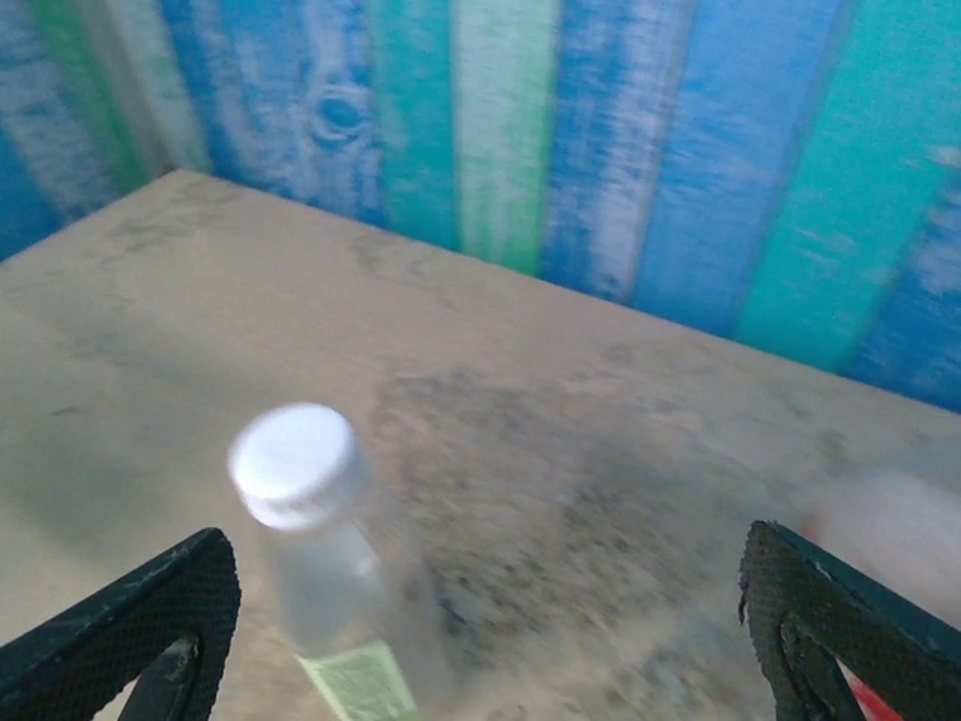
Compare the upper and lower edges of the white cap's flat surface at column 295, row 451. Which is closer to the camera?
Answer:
lower
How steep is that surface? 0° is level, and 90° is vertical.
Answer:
2 degrees
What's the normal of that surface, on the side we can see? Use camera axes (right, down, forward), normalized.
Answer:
x=-0.01, y=-0.68, z=-0.73
